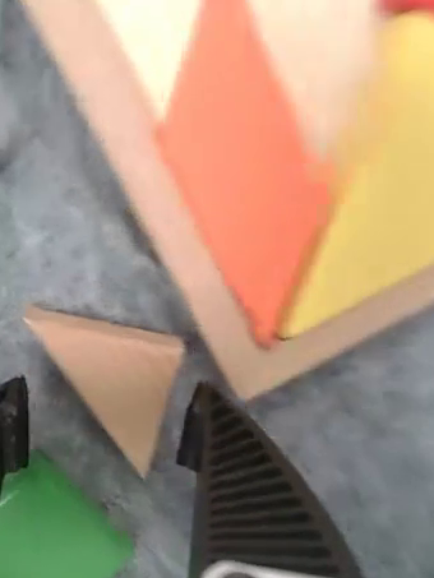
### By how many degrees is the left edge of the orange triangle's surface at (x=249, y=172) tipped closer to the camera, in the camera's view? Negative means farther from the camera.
25

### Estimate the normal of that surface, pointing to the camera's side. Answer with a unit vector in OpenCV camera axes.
[0.38, 0.22, -0.90]

